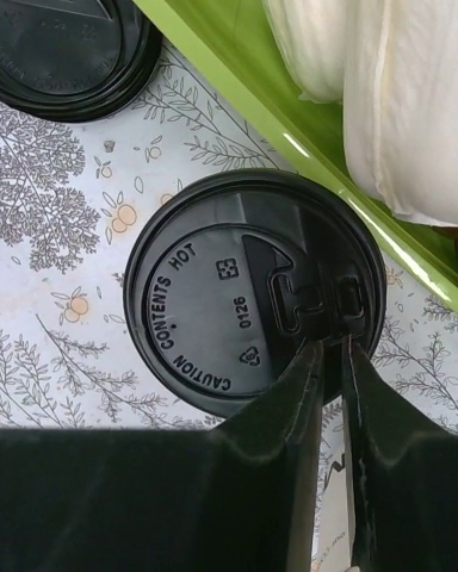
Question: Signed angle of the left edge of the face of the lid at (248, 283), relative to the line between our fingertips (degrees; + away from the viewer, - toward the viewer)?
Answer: -1

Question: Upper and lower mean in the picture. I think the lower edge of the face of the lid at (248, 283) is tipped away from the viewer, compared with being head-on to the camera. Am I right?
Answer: yes

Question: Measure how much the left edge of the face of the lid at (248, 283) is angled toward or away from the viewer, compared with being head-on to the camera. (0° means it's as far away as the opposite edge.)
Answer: 10° away from the viewer

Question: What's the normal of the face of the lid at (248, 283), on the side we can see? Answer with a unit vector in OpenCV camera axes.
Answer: (-0.20, 0.26, -0.95)

